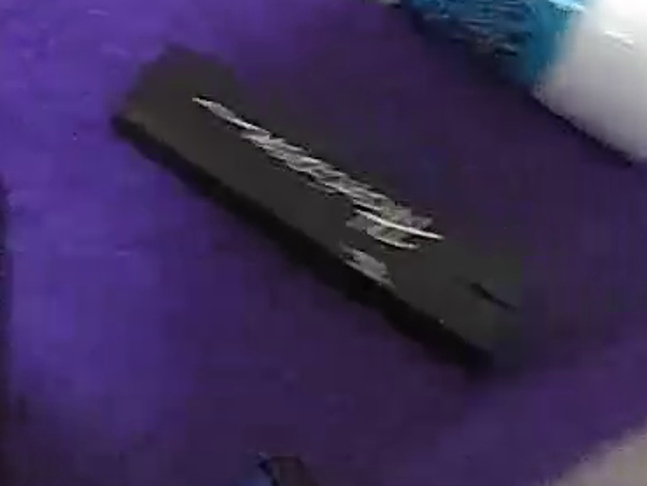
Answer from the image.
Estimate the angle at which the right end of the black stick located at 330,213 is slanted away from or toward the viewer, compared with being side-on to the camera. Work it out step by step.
Ends: right 522,348; left 134,82
Axis, left to right (right, down, forward): (0.82, 0.56, -0.14)
Result: 9 deg toward the viewer
